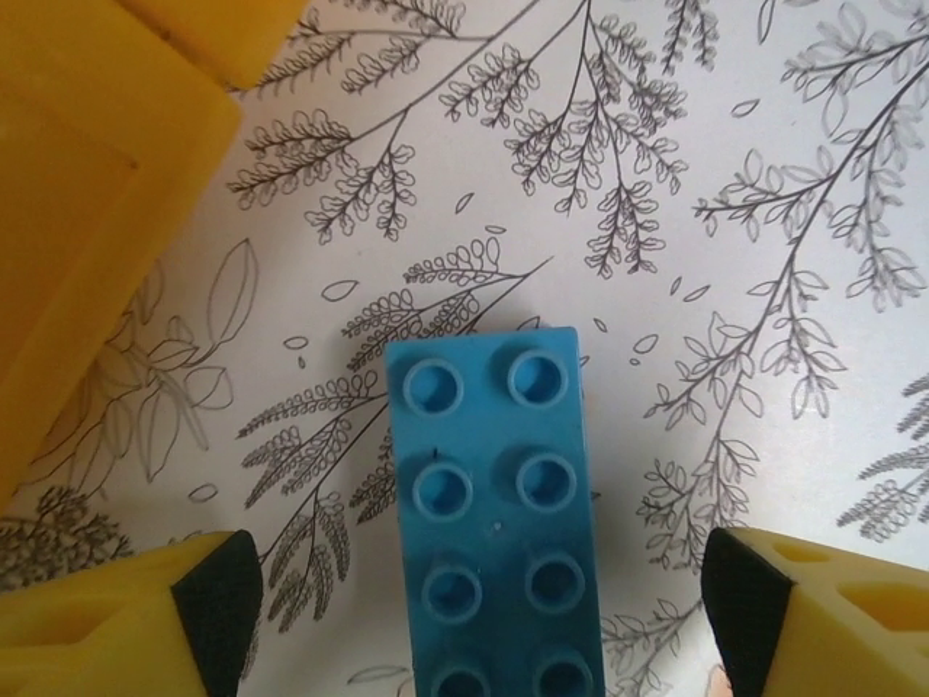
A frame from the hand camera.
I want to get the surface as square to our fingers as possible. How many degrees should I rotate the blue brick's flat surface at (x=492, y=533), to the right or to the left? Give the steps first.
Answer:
Normal (right, down, forward): (-0.01, 0.01, -1.00)
Fingers: (0.01, -0.43, 0.90)
Result: 0°.
